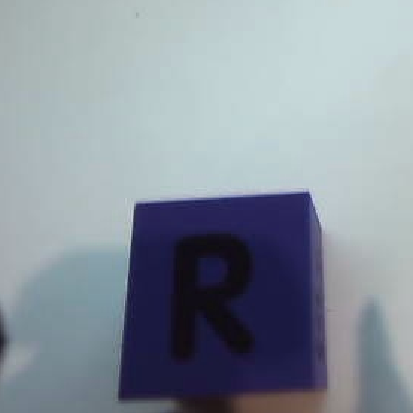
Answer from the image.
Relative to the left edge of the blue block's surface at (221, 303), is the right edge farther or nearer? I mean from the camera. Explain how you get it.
Normal (right, down, forward): [-0.20, -0.20, -0.96]
Result: nearer
